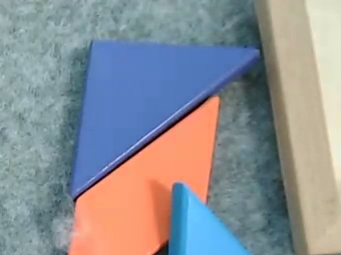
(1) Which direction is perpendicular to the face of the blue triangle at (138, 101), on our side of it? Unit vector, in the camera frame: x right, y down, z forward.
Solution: [0.06, -0.33, -0.94]
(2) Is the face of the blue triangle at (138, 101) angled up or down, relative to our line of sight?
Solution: Up
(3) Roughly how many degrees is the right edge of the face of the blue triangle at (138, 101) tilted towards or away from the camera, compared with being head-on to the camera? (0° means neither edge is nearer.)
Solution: 0°
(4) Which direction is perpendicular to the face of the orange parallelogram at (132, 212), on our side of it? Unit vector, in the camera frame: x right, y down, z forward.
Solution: [0.10, -0.30, -0.95]
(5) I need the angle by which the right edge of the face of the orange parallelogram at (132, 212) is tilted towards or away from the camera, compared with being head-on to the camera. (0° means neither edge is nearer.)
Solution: Away by 2°
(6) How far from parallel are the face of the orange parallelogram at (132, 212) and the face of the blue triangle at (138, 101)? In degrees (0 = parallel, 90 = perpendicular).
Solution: 3°
